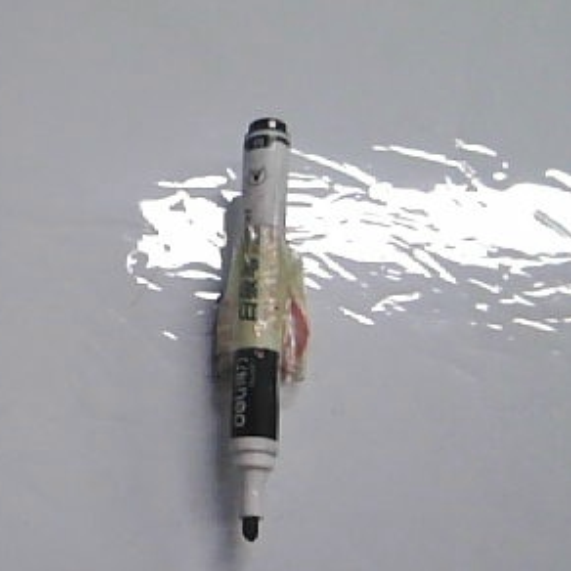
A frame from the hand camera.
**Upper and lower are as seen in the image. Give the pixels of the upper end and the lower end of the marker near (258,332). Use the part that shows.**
(268,118) and (249,540)

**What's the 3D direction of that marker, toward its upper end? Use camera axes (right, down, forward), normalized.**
(0.02, -0.93, 0.37)

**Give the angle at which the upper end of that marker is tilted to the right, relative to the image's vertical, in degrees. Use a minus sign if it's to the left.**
3

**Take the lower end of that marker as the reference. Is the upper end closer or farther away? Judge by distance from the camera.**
Farther away.

